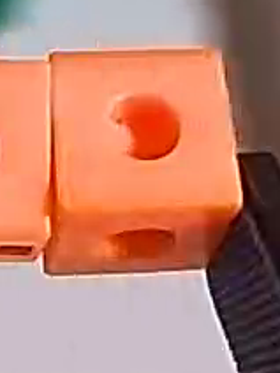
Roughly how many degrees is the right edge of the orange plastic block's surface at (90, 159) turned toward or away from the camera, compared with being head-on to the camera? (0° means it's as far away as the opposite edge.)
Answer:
Away by 4°
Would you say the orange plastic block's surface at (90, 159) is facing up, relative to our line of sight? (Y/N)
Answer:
Y
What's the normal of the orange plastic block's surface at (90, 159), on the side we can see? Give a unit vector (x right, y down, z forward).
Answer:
[0.10, -0.54, -0.84]
